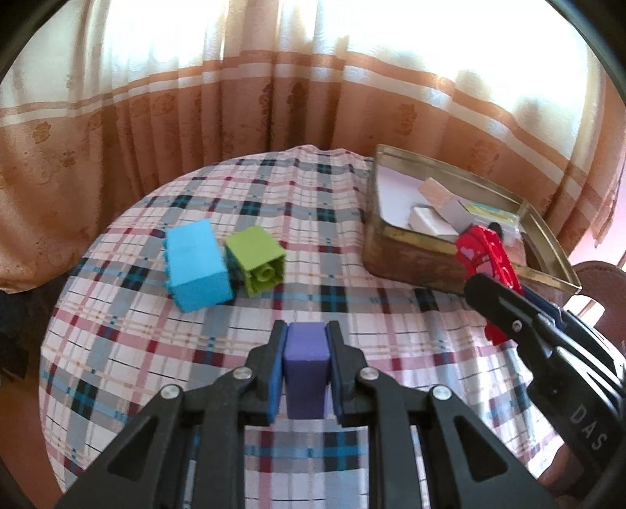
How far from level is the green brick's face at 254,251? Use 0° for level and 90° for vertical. 0°
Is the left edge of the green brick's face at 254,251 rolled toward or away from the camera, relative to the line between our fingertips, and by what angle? 5° toward the camera
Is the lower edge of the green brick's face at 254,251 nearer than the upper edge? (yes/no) Yes
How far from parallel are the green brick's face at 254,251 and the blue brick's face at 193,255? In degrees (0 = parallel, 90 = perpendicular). 0°
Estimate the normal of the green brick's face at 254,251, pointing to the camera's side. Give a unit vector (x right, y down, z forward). x=0.12, y=-0.71, z=-0.69
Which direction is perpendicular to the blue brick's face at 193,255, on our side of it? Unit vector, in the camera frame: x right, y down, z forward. x=0.12, y=-0.71, z=-0.69
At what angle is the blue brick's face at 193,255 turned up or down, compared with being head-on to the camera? 47° up
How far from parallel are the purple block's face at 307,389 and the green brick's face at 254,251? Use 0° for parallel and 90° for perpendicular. 62°
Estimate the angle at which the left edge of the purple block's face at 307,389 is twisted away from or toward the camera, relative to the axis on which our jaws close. 1° toward the camera
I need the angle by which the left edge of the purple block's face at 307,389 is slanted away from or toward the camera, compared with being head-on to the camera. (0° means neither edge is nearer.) 3° toward the camera
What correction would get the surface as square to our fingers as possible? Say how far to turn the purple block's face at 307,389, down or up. Turn it 4° up
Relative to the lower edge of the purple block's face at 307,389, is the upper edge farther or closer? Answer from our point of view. Closer
